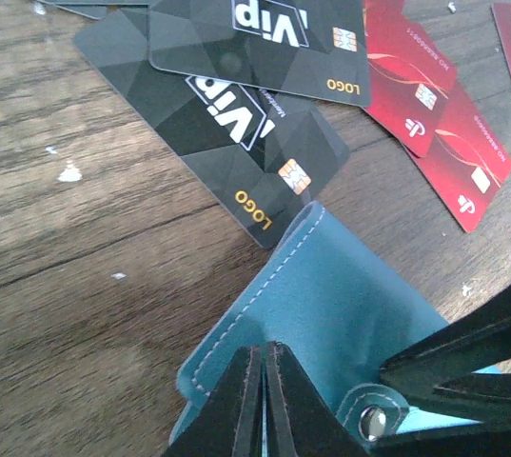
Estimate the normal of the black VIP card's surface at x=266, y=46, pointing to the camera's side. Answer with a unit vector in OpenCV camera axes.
(0.39, -0.13, -0.91)
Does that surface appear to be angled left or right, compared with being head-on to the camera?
Right
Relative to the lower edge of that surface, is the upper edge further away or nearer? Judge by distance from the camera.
Further away
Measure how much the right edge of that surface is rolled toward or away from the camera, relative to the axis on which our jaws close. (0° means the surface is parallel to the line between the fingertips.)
Away by 24°
